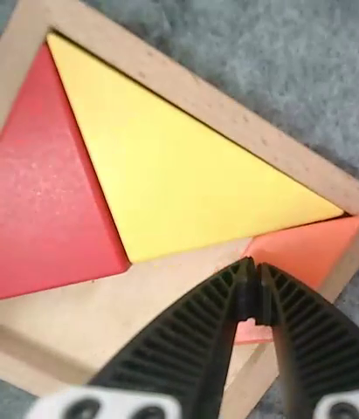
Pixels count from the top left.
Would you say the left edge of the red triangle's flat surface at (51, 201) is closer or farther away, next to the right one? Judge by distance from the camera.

Farther away

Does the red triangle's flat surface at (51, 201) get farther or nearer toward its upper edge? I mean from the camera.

Nearer

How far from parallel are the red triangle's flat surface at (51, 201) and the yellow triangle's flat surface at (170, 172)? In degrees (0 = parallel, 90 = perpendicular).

0°

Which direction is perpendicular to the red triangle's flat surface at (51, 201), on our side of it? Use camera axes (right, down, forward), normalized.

(-0.23, 0.26, -0.94)

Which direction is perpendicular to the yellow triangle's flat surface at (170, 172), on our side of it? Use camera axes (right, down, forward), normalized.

(-0.23, 0.27, -0.94)

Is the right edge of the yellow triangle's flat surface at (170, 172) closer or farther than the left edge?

Closer

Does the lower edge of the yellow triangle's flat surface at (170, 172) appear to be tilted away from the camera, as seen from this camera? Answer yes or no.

Yes

